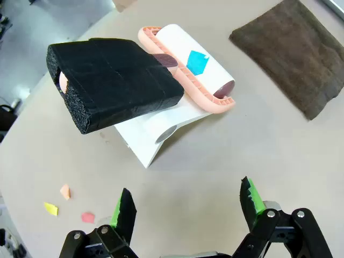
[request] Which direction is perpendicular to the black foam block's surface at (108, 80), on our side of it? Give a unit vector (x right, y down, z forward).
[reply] x=0.47, y=-0.54, z=-0.70
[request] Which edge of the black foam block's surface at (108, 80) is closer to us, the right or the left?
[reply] left
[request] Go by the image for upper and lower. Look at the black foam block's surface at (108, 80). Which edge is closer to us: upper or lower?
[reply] lower
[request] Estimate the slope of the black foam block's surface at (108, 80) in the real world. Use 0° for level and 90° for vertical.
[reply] 47 degrees
